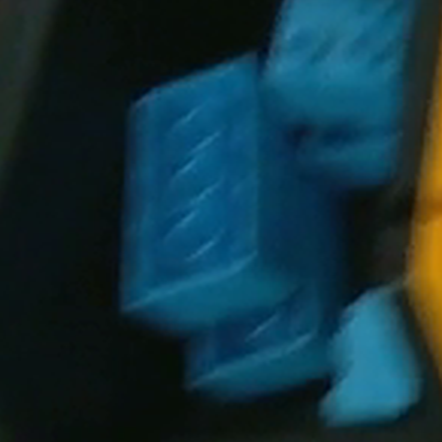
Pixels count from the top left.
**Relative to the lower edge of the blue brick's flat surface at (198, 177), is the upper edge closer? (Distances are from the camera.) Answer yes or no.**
no

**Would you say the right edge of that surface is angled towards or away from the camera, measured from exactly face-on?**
towards

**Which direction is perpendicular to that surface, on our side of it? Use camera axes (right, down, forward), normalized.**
(-0.49, -0.39, -0.78)

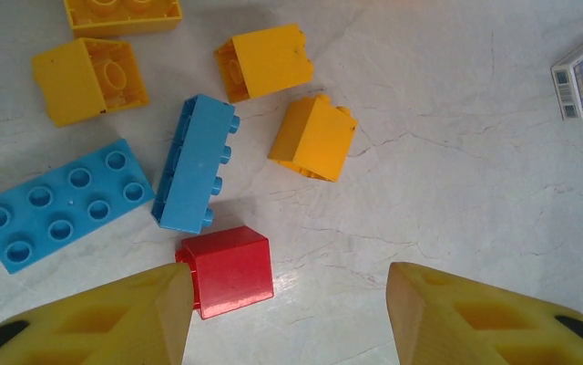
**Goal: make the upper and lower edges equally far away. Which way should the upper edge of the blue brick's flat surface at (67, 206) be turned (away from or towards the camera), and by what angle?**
turn it away from the camera by 7°

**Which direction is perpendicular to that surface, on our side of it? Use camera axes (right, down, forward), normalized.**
(0.47, 0.07, -0.88)

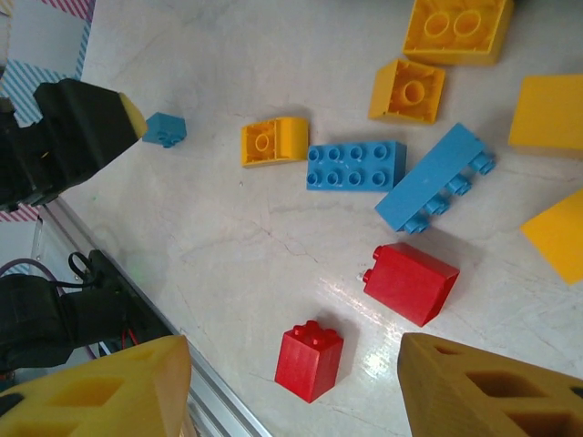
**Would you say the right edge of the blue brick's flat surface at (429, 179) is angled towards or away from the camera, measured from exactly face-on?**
towards

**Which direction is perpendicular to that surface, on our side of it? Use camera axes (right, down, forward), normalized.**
(-0.61, -0.01, -0.80)

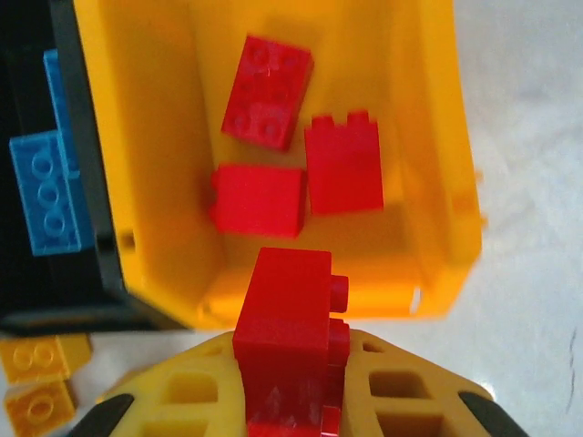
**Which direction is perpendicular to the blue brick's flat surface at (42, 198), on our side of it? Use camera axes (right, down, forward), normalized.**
(-0.10, 0.12, -0.99)

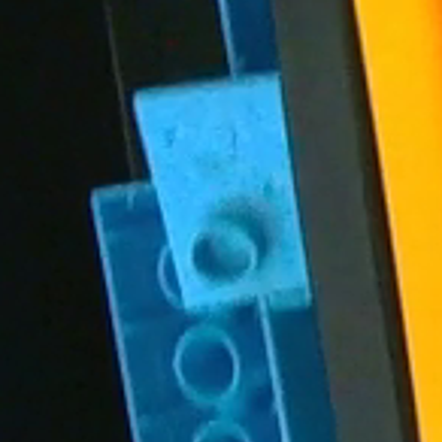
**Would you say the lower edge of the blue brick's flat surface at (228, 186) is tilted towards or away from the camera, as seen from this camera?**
away

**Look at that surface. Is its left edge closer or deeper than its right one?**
deeper

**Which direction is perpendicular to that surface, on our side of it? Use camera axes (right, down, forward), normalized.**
(-0.37, 0.18, -0.91)

